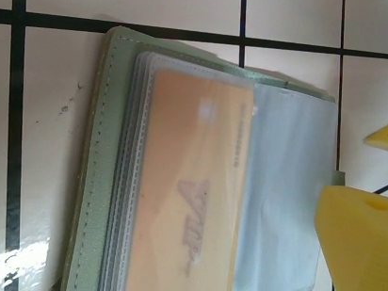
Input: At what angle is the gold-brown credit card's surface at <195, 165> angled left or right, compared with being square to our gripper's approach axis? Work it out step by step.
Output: Normal (right, down, forward): x=0.68, y=0.17, z=-0.71
Fingers: x=-0.10, y=-0.62, z=0.78
Result: 39 degrees right
